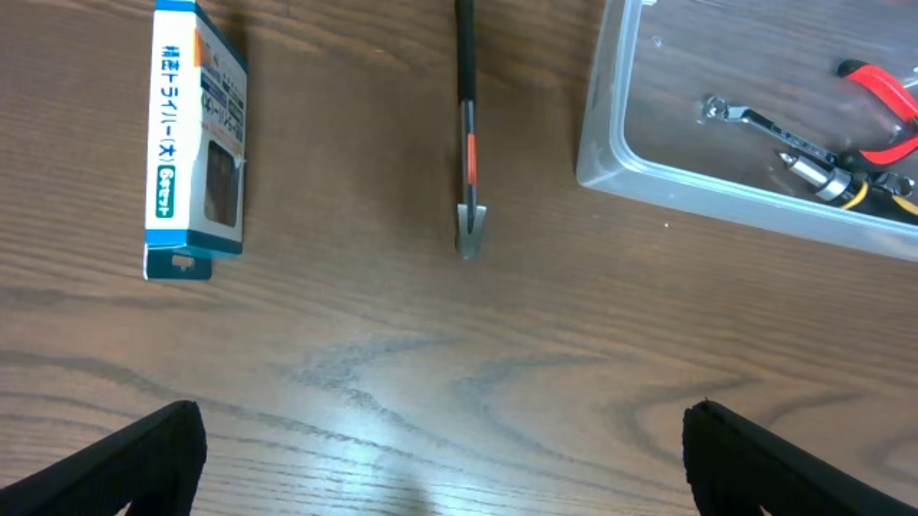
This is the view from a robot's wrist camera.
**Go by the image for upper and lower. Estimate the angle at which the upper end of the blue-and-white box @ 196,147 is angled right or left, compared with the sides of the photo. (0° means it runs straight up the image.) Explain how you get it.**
Ends: upper 194,0; lower 199,278
Result: 1° left

